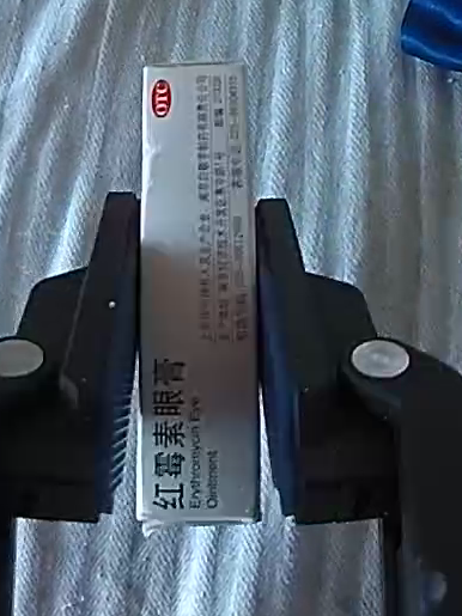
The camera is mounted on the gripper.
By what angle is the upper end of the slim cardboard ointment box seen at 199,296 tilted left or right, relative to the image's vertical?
left by 1 deg

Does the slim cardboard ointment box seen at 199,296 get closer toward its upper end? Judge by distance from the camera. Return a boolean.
false

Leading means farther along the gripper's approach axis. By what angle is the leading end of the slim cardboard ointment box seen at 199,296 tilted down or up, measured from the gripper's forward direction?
up by 39 deg

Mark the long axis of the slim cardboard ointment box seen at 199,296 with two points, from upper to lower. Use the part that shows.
193,63 and 205,526

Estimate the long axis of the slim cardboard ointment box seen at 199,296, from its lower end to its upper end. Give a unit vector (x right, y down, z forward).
[-0.04, -0.97, 0.25]

